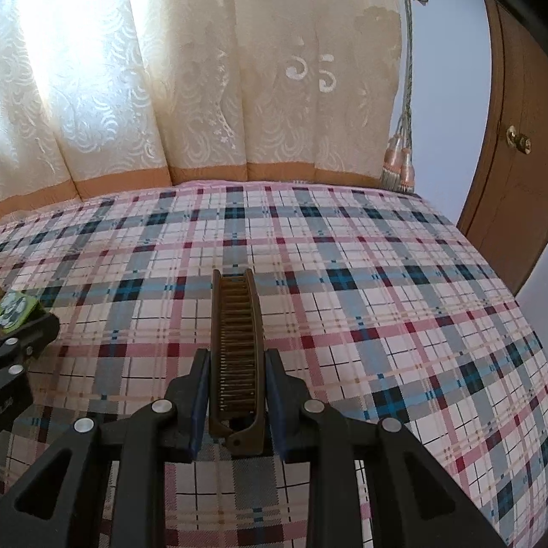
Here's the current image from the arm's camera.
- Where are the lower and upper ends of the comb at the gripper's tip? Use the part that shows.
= (236,457) and (236,269)
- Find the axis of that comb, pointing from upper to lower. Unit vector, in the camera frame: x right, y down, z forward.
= [0.09, 0.73, -0.68]
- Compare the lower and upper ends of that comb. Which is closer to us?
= Lower
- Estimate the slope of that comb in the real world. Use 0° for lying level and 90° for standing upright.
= 4°
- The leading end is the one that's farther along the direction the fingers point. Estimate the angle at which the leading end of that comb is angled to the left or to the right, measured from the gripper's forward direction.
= 0°
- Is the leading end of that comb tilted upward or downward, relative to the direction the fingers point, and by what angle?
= 35° up
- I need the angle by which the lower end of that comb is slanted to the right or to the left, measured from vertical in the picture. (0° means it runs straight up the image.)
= 0°
